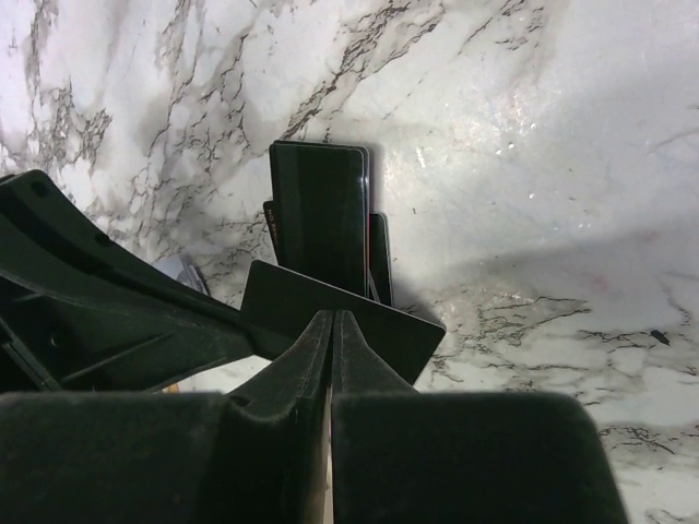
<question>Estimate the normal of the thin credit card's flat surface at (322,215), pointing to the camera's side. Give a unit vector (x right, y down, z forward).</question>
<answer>x=-0.59, y=0.30, z=-0.75</answer>
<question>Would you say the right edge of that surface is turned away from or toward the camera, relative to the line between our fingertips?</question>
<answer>Toward the camera.</answer>
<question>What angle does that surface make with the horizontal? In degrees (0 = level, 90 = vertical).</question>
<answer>1 deg.</answer>
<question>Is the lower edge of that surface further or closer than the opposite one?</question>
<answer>Further.</answer>
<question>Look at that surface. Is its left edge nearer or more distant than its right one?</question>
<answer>More distant.</answer>
